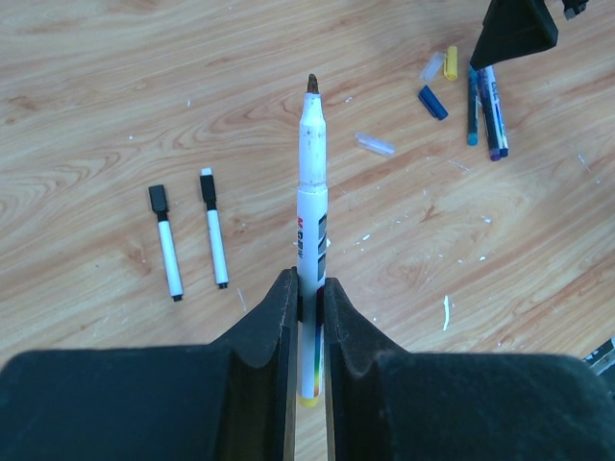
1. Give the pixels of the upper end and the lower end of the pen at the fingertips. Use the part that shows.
(x=311, y=74) and (x=311, y=406)
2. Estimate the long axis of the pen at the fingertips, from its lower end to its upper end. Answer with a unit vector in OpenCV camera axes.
[0.00, -0.92, -0.40]
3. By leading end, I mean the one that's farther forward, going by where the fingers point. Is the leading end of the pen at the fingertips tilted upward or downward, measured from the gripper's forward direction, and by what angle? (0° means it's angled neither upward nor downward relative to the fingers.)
64° up
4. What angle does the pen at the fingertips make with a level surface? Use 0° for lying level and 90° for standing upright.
37°
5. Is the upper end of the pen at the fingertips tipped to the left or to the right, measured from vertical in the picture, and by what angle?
0°
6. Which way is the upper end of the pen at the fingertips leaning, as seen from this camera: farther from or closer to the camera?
closer
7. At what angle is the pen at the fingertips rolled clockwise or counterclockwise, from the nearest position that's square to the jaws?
1° CCW
